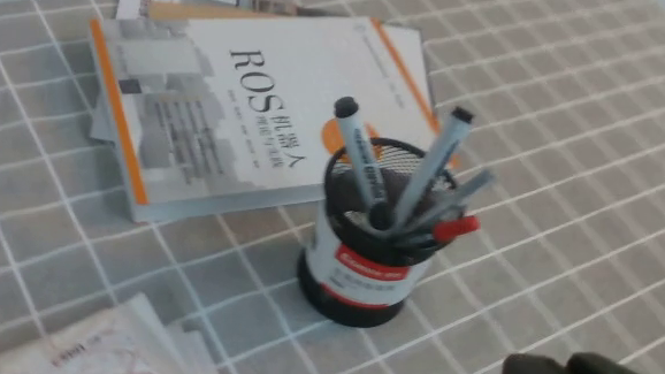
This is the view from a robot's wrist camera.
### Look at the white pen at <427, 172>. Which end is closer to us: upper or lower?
Upper

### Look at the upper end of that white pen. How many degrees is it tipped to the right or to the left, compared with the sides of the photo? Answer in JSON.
{"direction": "right", "degrees": 33}

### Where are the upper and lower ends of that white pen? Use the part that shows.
<467, 111> and <389, 231>

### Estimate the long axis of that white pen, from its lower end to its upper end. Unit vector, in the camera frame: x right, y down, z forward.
x=0.50, y=-0.84, z=-0.23

